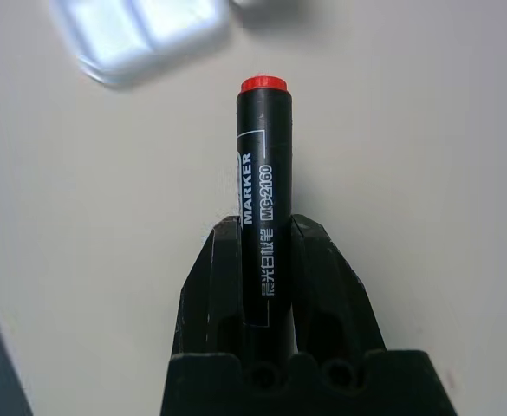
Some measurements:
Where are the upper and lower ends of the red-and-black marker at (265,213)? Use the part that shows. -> (262,75) and (267,353)
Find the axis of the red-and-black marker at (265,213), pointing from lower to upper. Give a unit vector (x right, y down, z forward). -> (-0.02, -1.00, 0.03)
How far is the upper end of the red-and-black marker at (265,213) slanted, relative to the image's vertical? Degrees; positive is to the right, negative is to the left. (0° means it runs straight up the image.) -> -1
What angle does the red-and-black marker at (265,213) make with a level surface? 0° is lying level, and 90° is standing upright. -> 4 deg
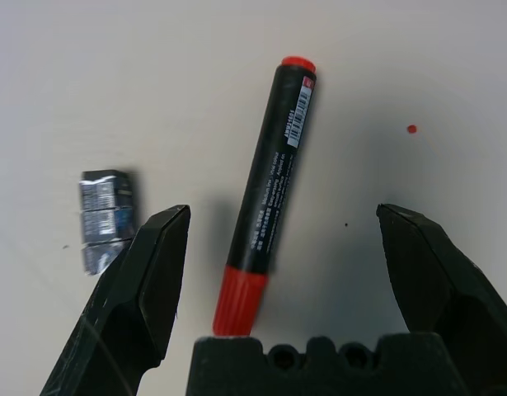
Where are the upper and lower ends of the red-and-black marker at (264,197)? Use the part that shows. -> (301,57) and (227,337)
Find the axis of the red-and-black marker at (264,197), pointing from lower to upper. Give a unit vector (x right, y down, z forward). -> (0.26, -0.97, 0.04)
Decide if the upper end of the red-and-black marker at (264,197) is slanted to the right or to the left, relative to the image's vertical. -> right
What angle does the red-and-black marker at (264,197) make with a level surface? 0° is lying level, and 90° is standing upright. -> 0 deg
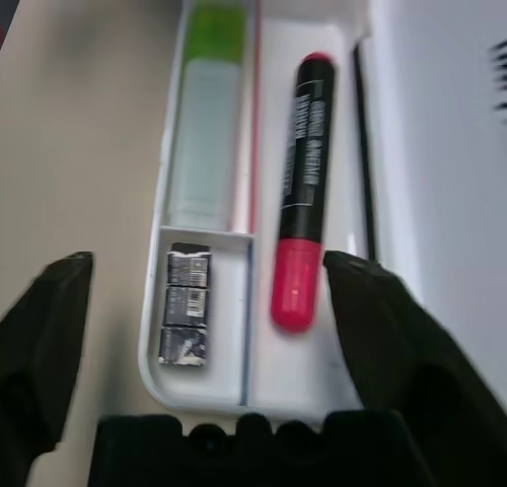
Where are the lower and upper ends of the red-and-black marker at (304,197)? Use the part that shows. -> (291,331) and (317,53)
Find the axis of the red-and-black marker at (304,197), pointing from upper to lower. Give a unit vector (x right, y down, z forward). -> (-0.12, 0.94, -0.32)
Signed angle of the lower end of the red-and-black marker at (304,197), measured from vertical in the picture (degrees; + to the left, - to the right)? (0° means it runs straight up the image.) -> 5
